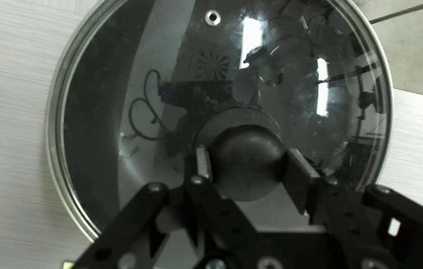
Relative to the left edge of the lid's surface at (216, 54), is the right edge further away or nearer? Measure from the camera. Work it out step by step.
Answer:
Normal (right, down, forward): (0.13, 0.19, -0.97)
Result: Further away.
